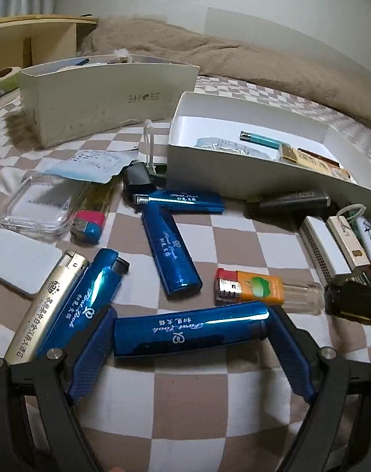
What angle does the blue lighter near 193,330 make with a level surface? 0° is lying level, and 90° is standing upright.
7 degrees
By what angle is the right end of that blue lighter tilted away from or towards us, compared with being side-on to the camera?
away by 4 degrees
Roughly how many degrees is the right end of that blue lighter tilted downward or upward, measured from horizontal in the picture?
up by 9 degrees
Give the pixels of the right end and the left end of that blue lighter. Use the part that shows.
273,314 and 112,339
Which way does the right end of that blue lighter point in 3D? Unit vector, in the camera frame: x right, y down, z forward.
x=0.99, y=-0.12, z=0.09
